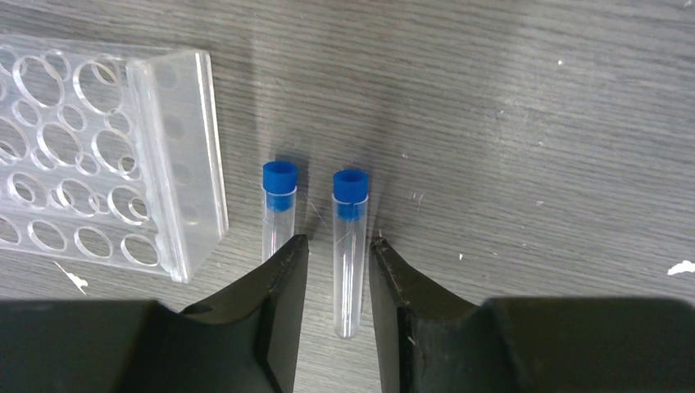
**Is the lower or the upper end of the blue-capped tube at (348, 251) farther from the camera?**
Lower.

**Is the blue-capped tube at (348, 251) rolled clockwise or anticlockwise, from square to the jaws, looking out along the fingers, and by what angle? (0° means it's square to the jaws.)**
1° clockwise.

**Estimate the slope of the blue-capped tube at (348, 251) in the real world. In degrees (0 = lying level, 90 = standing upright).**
4°.

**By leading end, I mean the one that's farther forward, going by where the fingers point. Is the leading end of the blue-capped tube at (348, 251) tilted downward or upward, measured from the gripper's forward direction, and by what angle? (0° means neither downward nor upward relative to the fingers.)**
72° up.

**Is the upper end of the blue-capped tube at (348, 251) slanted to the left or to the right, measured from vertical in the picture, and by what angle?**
2° right.

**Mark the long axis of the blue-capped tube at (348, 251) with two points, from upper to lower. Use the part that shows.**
(351, 169) and (346, 338)

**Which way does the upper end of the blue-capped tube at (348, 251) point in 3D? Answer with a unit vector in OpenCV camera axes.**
(0.02, -0.85, -0.52)

